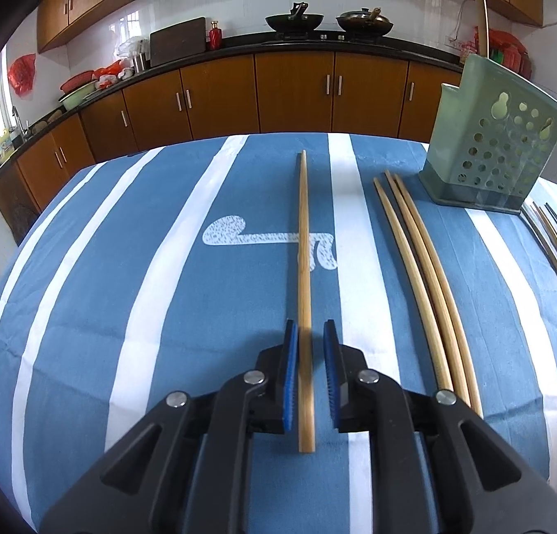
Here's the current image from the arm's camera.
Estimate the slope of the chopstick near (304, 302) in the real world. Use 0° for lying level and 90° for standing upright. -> 0°.
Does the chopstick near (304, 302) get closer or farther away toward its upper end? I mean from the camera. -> Farther away.
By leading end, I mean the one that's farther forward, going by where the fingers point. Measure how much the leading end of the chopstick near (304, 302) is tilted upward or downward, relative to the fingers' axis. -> 36° up.
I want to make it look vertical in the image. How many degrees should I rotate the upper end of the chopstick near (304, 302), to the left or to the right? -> Turn it 1° right.
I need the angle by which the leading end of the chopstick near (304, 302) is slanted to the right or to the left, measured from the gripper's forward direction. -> 1° left.
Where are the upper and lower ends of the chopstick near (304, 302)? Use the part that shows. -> (303, 150) and (306, 453)
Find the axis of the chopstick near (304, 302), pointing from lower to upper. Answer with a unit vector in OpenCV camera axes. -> x=0.06, y=-0.78, z=0.62
